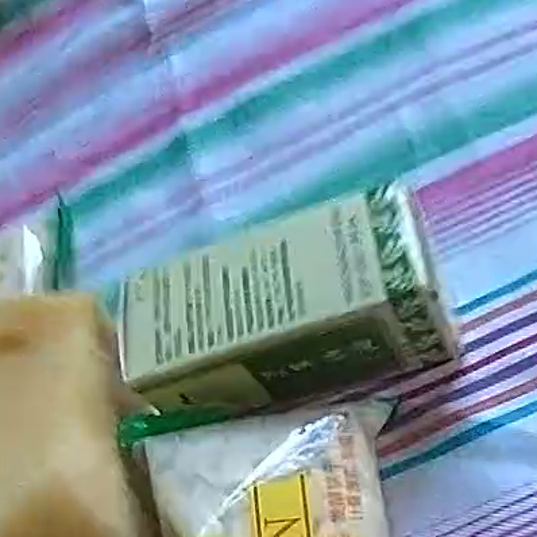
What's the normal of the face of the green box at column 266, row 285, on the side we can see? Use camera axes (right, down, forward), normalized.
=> (-0.41, -0.51, -0.75)
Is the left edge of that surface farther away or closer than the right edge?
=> farther away
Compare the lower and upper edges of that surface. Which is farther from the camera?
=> the upper edge
